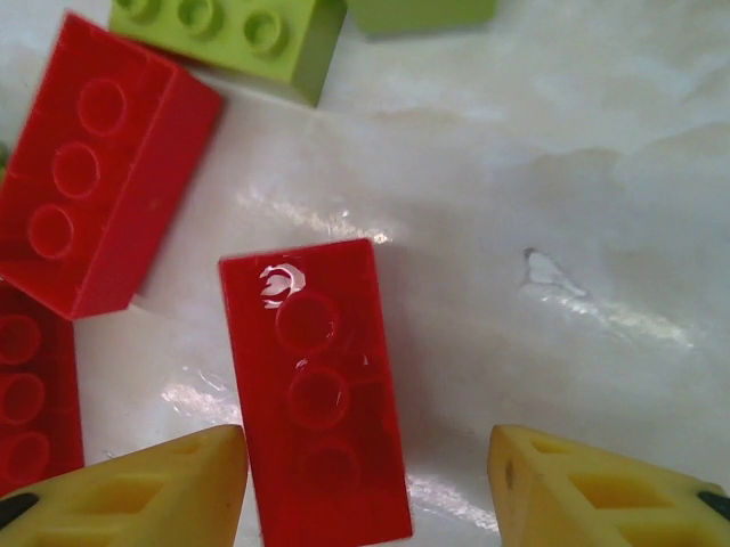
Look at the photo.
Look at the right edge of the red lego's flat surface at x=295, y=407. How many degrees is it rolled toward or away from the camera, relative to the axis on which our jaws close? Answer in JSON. {"direction": "away", "degrees": 3}
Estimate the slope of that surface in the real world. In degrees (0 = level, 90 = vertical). 15 degrees
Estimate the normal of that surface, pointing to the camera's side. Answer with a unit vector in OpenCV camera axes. x=0.05, y=-0.05, z=-1.00
